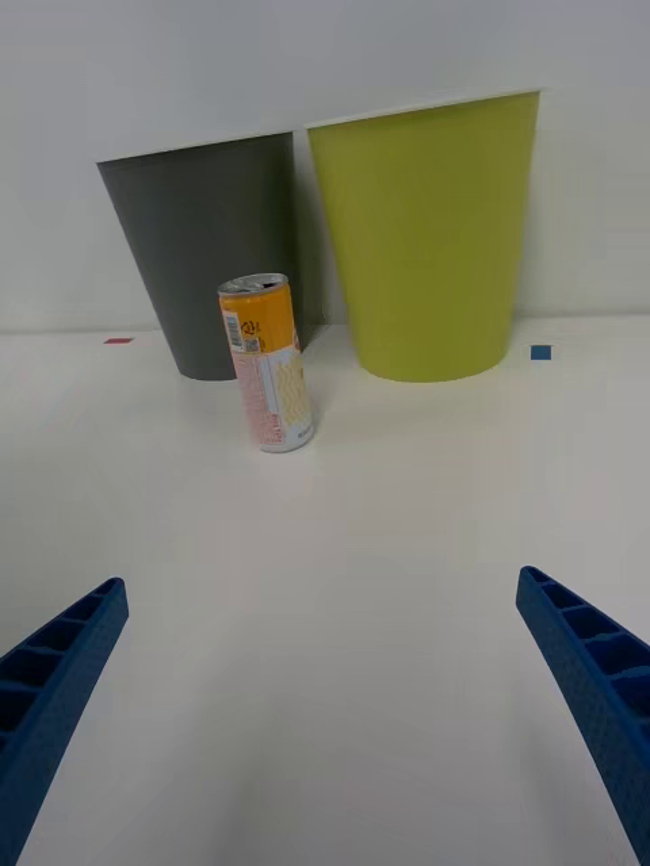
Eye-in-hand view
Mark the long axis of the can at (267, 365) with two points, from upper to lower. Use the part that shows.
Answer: (245, 276) and (289, 450)
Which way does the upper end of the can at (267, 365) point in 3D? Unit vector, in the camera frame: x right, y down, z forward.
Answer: x=-0.17, y=-0.85, z=-0.50
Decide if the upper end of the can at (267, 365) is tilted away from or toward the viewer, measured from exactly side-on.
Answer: toward
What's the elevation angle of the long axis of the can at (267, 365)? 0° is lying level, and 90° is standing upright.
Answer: 88°
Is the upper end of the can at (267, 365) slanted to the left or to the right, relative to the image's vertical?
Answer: left
